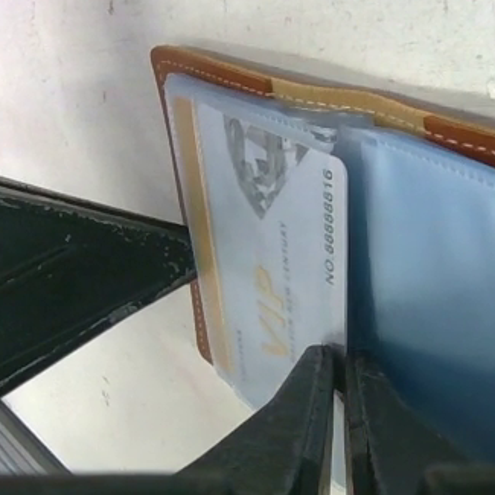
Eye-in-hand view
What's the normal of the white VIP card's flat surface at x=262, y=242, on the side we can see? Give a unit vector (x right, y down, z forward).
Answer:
[-0.84, 0.28, -0.46]
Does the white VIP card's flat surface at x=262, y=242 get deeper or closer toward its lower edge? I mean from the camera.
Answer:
Deeper.
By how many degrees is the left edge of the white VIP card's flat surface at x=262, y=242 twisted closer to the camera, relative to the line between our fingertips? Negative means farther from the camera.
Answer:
-50
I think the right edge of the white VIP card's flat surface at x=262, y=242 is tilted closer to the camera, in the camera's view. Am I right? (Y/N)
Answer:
Y
